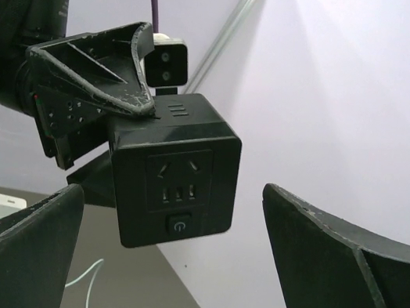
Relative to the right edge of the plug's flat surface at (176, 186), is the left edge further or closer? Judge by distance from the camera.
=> Closer.
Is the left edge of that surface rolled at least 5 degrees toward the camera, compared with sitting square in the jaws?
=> Yes.
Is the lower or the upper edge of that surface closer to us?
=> The upper edge.
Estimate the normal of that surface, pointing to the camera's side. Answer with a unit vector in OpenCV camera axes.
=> (0.33, 0.43, -0.84)
